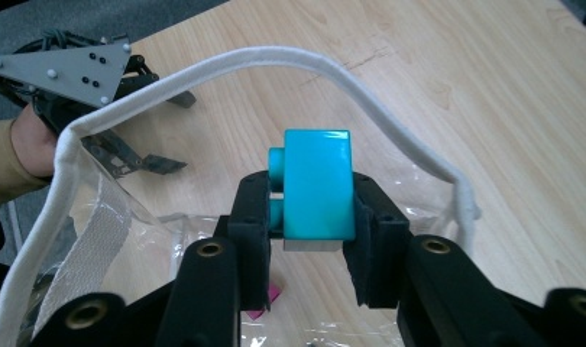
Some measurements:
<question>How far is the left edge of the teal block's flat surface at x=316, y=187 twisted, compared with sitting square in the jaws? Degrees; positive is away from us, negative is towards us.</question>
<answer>3</answer>
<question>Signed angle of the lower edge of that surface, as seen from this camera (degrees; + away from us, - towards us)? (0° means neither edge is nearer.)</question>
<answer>-18</answer>
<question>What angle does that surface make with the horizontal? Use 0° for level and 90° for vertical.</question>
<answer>4°</answer>
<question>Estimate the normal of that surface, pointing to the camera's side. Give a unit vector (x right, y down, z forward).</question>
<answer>[-0.01, -0.34, -0.94]</answer>
